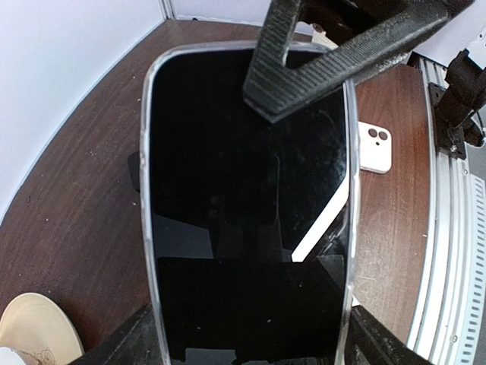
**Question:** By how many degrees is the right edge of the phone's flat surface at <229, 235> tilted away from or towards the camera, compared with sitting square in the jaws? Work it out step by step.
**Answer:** Normal (right, down, forward): [-0.05, -0.06, -1.00]
Line between the fingertips: [1.00, 0.00, -0.04]
Result: towards by 1 degree

